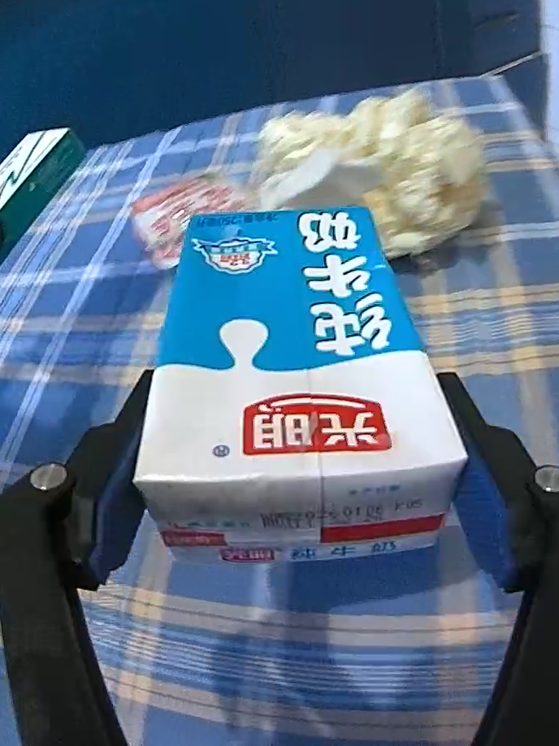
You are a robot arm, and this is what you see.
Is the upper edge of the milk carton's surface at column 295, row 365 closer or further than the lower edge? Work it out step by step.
Normal (right, down, forward): (-0.01, -0.69, -0.73)
Result: further
